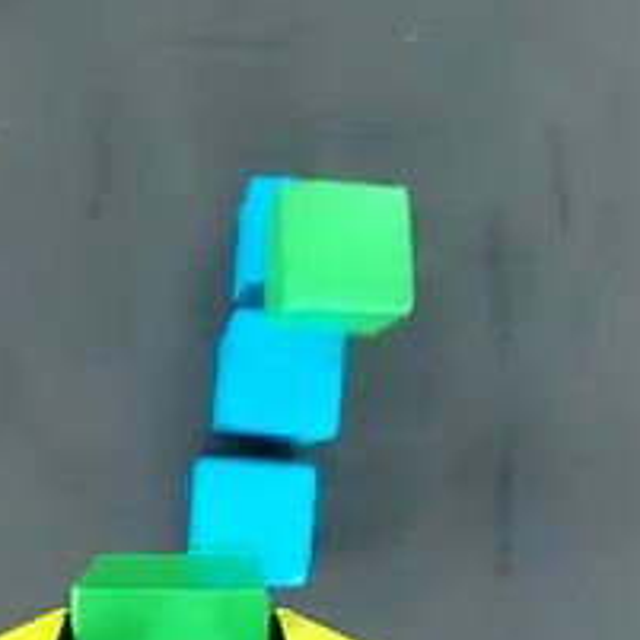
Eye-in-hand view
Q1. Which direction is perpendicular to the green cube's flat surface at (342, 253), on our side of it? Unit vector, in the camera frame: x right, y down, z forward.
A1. [0.22, -0.16, -0.96]

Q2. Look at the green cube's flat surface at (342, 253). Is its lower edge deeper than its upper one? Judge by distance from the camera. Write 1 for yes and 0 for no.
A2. 0

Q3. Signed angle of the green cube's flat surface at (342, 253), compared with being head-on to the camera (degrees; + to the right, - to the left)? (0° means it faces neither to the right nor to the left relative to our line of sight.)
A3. 15

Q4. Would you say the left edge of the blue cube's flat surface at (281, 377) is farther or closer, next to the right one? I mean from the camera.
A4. Closer.

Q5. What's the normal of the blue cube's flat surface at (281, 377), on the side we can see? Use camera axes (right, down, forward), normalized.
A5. [0.21, -0.20, -0.96]

